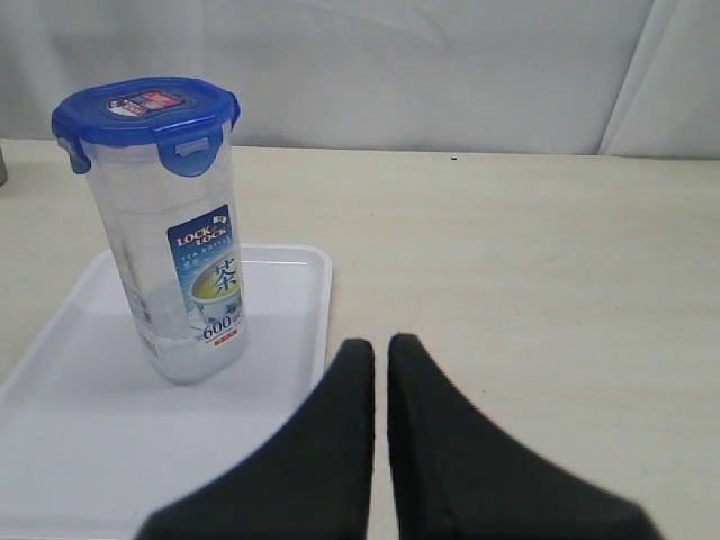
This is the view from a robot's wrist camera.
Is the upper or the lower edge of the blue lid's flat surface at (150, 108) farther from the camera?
Upper
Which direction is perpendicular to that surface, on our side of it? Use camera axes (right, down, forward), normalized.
(0.03, -0.81, -0.59)
